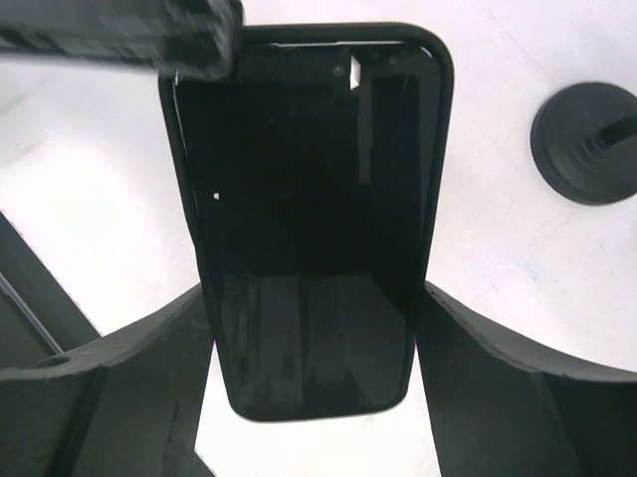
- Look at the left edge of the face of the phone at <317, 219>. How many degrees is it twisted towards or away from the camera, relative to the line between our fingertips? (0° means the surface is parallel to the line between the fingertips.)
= 5° towards.
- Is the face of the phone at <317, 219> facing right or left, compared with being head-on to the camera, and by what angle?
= 5° right.
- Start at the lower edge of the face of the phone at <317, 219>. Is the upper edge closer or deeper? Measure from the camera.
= Closer.
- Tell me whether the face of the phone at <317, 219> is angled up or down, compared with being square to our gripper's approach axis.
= Up.
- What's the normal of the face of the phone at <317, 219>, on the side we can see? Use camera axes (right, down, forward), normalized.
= (0.08, 0.48, -0.87)
